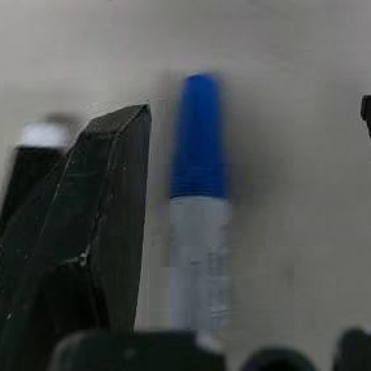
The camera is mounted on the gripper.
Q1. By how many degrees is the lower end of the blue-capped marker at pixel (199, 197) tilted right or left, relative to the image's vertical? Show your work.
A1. Ends: lower (198, 333); upper (200, 75)
Result: 0°

